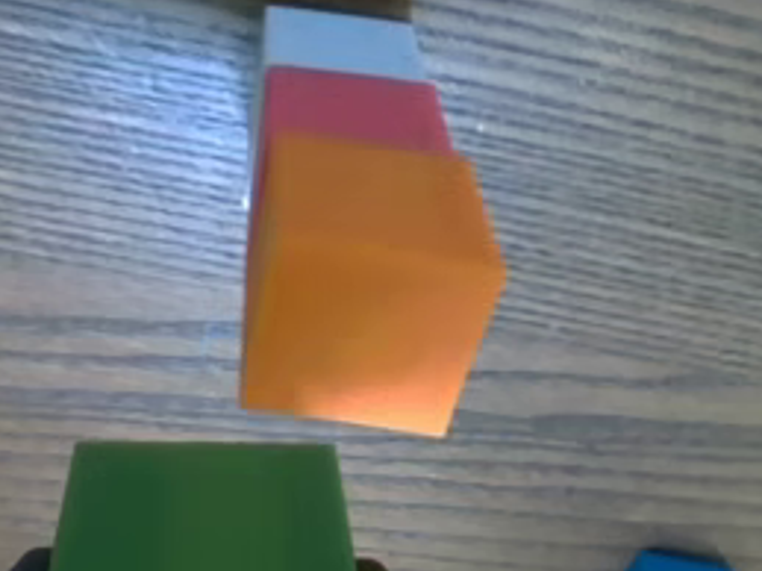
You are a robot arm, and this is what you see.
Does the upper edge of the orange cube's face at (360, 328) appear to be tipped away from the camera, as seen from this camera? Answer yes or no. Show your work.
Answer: Normal (right, down, forward): x=0.09, y=0.50, z=-0.86
Result: no
